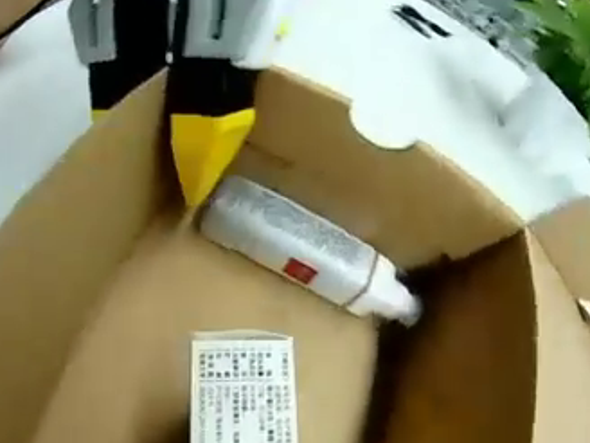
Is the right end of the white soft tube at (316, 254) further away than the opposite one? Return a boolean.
True

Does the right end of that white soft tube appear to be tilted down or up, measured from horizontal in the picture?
Down

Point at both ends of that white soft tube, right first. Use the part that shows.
(418, 317) and (208, 201)

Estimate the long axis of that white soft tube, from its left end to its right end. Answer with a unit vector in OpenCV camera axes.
[0.88, 0.47, 0.10]

